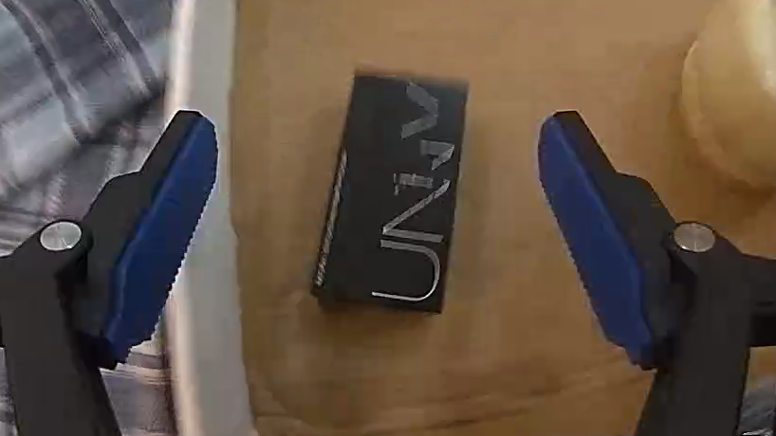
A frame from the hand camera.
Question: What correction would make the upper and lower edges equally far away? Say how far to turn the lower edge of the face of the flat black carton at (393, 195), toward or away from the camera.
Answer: Turn it away from the camera by 14°.

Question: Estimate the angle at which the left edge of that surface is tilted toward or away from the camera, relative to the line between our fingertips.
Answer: Toward the camera by 1°.

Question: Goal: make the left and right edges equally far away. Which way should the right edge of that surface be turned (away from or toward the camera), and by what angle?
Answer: Turn it toward the camera by 3°.

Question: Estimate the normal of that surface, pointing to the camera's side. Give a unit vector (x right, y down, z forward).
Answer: x=0.05, y=-0.20, z=-0.98

